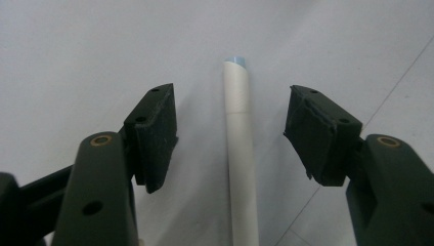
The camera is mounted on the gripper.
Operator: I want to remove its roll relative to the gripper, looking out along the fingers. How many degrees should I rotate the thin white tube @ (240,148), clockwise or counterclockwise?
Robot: Turn it 3 degrees clockwise.
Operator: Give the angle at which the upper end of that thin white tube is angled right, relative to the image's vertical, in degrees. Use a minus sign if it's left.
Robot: -3
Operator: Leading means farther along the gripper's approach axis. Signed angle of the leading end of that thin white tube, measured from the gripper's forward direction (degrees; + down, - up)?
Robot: -73
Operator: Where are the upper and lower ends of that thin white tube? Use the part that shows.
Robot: (235,58) and (245,245)
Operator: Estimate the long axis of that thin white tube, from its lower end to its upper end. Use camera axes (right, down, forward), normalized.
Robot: x=-0.05, y=-1.00, z=-0.01
